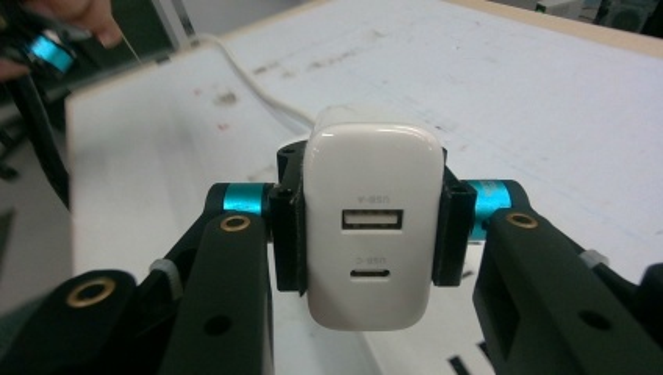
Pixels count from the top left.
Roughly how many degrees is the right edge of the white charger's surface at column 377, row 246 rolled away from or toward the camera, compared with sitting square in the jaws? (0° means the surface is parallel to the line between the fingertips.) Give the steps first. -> Normal (right, down, forward): x=-0.01, y=0.36, z=-0.93
Line between the fingertips: x=1.00, y=0.01, z=0.01
Result: 1° toward the camera
